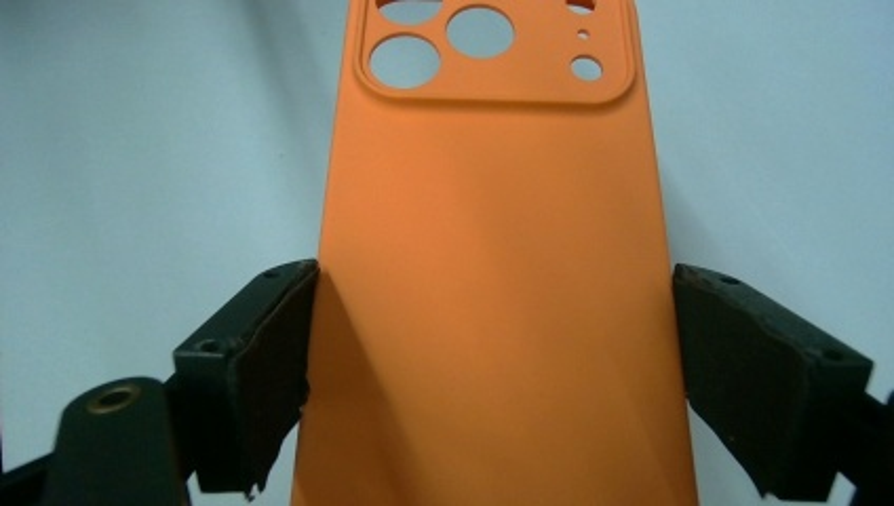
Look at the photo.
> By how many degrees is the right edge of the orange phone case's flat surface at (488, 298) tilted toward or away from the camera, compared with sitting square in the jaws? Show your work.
Normal (right, down, forward): x=-0.01, y=-0.29, z=-0.96
Line between the fingertips: x=1.00, y=0.01, z=0.01
Result: Toward by 1°.
